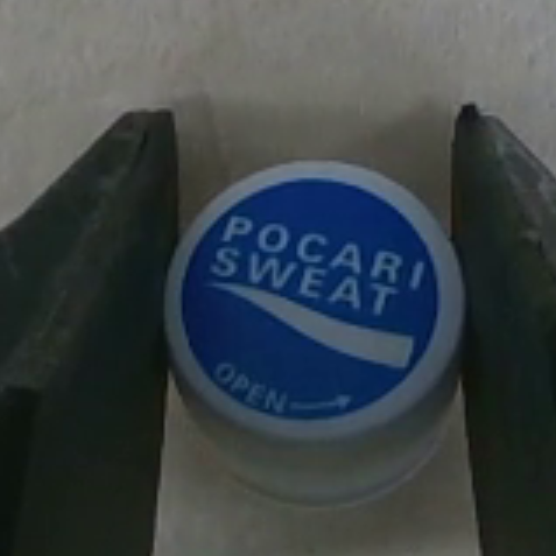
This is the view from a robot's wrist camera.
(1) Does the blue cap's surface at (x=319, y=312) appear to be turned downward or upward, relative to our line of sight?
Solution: up
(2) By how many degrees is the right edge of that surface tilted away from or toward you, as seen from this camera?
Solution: 0 degrees
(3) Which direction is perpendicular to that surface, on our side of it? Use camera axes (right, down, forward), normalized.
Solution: (-0.03, -0.34, -0.94)
